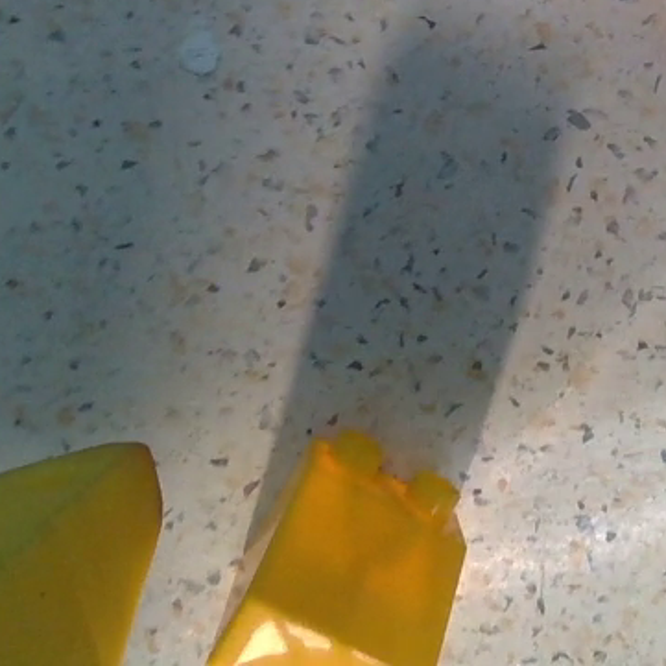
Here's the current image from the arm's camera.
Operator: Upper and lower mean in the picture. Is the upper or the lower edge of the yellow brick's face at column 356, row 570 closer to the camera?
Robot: lower
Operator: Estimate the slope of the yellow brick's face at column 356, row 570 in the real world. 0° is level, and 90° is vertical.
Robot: 47 degrees
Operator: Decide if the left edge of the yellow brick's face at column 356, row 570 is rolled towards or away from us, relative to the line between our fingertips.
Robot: towards
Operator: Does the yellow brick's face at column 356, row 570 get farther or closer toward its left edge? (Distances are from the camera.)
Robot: closer
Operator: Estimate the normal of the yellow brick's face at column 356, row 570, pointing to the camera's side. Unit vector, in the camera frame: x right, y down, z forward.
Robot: [0.27, -0.54, -0.80]
